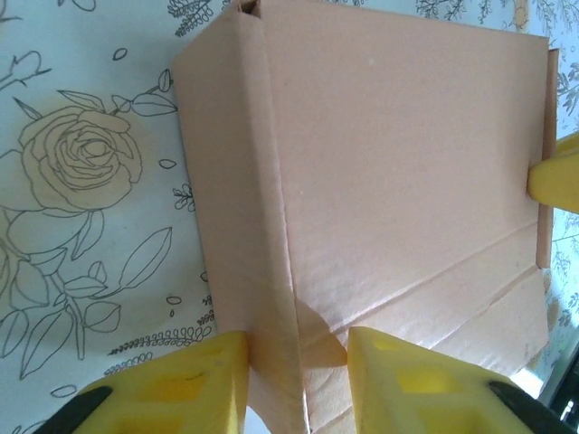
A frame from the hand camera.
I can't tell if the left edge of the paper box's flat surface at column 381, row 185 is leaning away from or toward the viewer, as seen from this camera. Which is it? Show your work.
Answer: Normal (right, down, forward): x=0.58, y=0.10, z=-0.81
Result: Toward.
